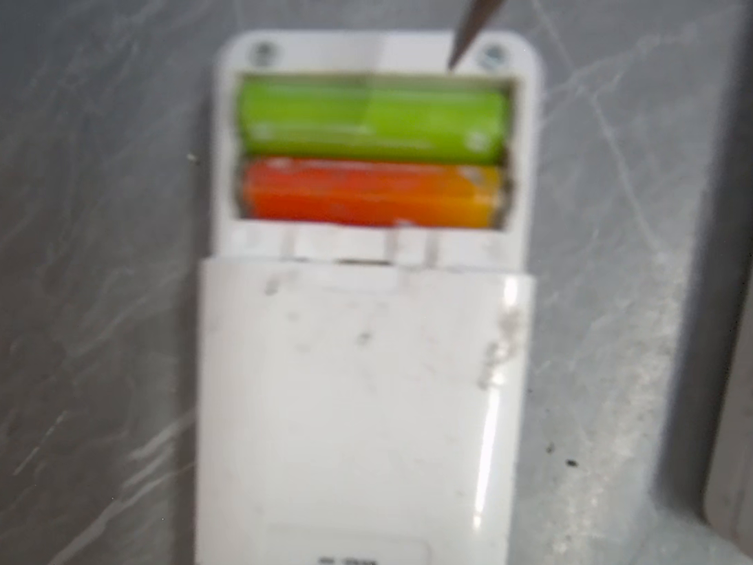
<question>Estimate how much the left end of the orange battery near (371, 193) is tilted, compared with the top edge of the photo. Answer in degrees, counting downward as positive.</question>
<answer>-3</answer>
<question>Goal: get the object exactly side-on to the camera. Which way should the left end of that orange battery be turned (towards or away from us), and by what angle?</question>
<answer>Turn it 3 degrees towards us</answer>
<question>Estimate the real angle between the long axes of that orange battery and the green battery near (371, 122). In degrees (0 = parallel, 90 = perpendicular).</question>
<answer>1 degree</answer>
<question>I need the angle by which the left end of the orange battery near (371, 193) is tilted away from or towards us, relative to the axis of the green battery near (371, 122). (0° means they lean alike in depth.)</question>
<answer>0 degrees</answer>
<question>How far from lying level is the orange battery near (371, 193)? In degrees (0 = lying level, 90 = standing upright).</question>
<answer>0 degrees</answer>
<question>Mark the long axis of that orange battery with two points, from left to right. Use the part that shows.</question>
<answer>(242, 186) and (502, 200)</answer>
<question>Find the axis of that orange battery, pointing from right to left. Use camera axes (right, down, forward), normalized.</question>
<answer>(-1.00, -0.07, 0.02)</answer>
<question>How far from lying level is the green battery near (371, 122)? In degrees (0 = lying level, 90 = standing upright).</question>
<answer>0 degrees</answer>
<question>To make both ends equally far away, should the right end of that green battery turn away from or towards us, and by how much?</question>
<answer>Turn it 4 degrees away from us</answer>
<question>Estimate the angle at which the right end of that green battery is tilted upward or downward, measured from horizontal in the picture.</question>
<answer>4 degrees down</answer>
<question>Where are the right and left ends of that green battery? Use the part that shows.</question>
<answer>(507, 131) and (237, 113)</answer>
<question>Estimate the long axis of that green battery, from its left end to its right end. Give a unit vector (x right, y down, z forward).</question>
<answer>(1.00, 0.09, -0.02)</answer>
